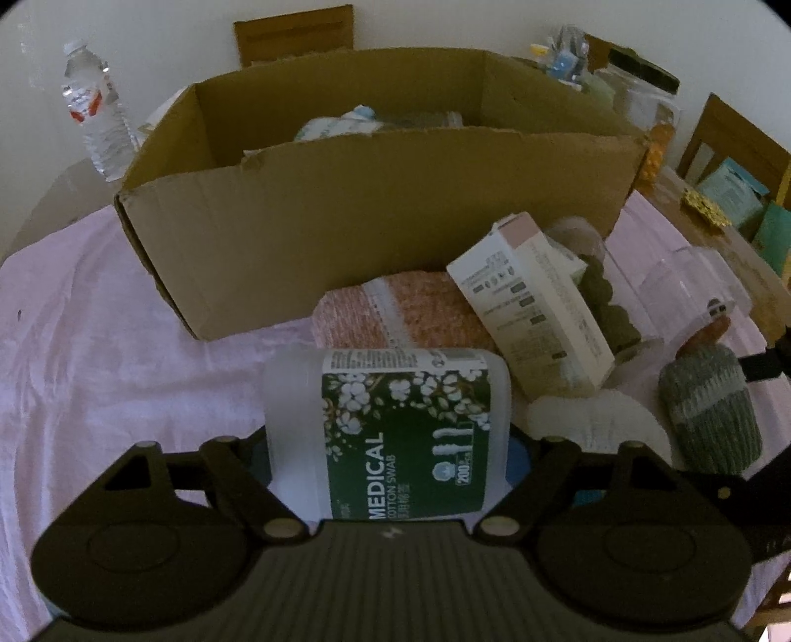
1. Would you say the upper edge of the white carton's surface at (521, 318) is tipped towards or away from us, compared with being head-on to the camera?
towards
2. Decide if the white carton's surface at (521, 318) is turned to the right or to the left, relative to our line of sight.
left
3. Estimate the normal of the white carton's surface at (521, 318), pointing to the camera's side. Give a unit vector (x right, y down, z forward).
(-0.73, 0.49, -0.48)
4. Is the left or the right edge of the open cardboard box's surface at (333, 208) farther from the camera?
right
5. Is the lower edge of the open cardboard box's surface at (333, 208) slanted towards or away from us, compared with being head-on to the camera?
away
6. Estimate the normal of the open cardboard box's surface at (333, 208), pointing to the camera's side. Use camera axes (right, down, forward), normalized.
(0.27, 0.78, -0.57)
